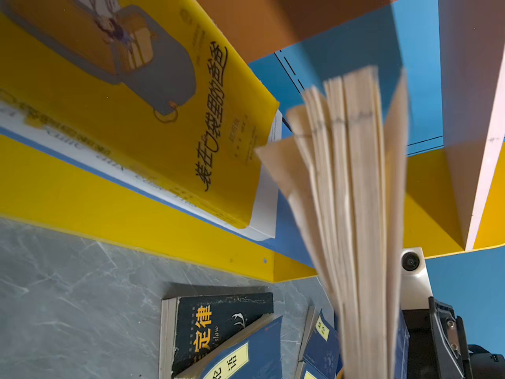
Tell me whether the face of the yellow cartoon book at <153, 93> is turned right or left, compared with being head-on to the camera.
Right.

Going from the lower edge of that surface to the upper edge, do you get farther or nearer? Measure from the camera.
Farther.

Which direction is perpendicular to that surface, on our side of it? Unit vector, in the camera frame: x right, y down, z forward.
(0.76, -0.18, -0.62)

